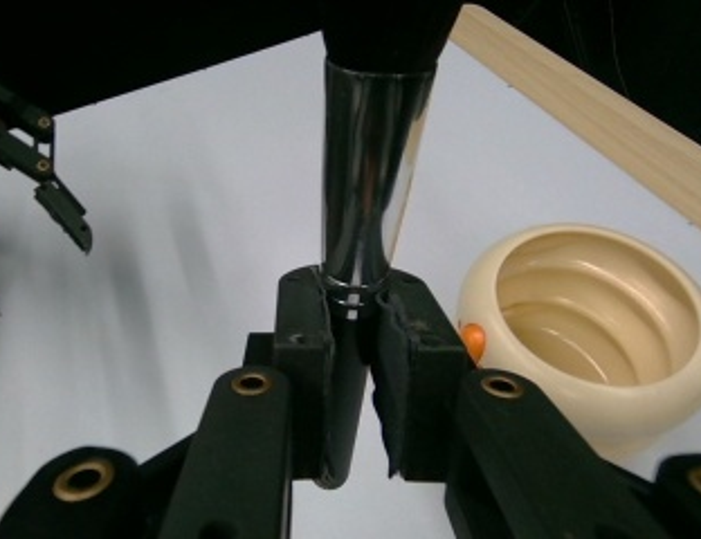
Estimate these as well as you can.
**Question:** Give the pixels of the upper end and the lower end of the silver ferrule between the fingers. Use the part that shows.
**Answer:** (376,65) and (350,317)

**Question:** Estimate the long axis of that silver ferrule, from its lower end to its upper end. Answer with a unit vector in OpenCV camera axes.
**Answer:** (0.07, -0.74, -0.67)

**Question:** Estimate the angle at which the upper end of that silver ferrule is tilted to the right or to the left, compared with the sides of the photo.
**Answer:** 6 degrees right

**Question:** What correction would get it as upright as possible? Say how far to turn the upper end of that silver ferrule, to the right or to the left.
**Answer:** turn it 7 degrees left

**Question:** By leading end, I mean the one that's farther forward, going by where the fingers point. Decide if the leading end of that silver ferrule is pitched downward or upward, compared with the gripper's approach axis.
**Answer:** down

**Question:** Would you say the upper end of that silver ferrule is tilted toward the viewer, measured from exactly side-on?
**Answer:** yes

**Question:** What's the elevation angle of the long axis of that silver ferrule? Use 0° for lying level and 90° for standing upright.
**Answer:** 77 degrees

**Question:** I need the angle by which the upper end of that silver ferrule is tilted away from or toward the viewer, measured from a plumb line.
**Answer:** 11 degrees away

